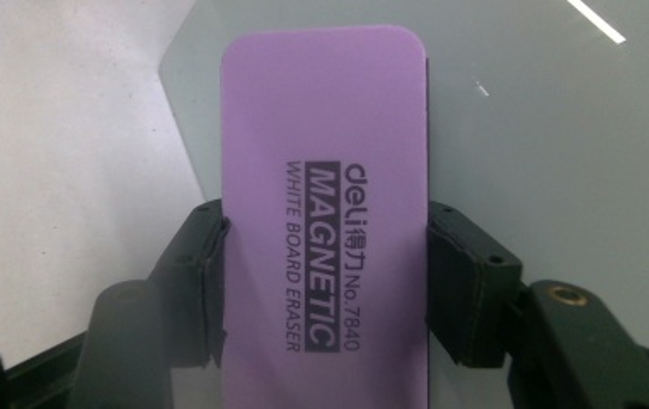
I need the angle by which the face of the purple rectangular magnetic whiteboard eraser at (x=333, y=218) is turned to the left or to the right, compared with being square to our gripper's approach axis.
left by 5°
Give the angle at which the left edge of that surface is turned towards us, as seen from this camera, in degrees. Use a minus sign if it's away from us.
3
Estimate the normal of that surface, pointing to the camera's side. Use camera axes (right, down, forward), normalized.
x=0.02, y=-0.03, z=-1.00
